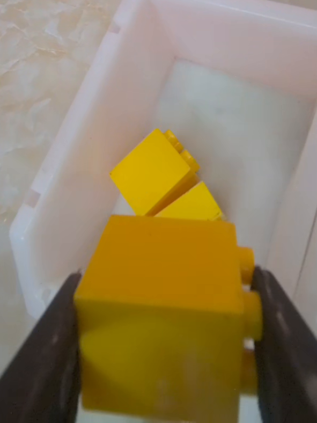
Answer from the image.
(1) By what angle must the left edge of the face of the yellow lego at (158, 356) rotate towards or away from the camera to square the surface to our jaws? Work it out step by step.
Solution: Normal (right, down, forward): x=-0.11, y=0.44, z=-0.89
Line between the fingertips: x=1.00, y=0.00, z=-0.01
Result: Turn it 6° towards the camera.
